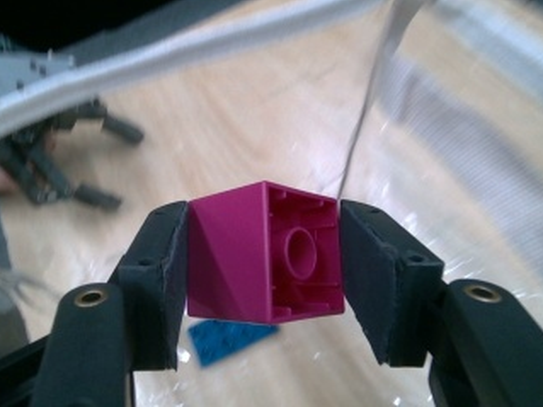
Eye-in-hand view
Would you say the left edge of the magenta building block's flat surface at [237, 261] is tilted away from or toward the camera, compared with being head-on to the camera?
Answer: Away from the camera
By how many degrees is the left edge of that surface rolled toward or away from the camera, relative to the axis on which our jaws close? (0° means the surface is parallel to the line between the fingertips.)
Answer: 39° away from the camera
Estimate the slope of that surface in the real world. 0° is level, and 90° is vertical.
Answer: 37°
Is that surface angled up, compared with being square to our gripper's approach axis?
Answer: Yes
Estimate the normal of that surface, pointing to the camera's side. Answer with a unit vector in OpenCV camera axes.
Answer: [-0.53, -0.07, -0.84]
